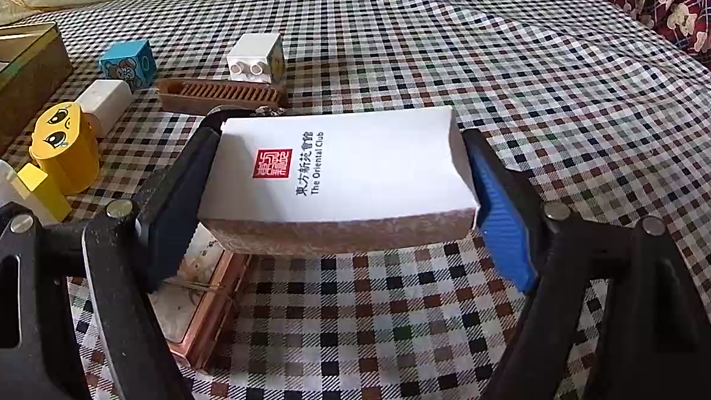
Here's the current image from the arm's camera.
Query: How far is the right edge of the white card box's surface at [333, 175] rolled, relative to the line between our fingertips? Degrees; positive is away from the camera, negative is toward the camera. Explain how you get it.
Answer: Normal (right, down, forward): (-0.10, -0.50, -0.86)
Line between the fingertips: (1.00, -0.01, 0.05)
Result: -8
